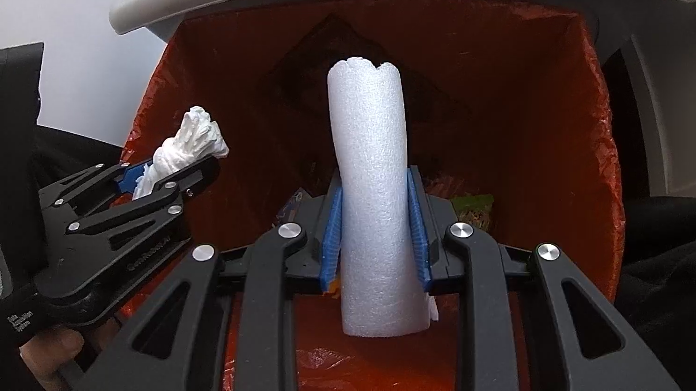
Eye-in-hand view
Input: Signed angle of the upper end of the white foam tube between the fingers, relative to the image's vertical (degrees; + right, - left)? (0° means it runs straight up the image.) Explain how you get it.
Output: Ends: upper x=361, y=56; lower x=392, y=337
Result: -6
